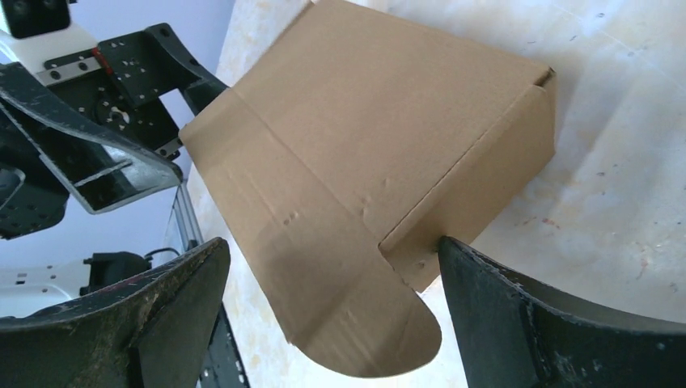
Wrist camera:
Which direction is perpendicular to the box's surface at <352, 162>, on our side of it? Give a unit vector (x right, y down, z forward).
(-0.48, -0.42, -0.77)

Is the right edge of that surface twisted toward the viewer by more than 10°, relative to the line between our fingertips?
yes

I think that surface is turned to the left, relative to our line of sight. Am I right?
yes

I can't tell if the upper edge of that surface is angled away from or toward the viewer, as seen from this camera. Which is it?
away

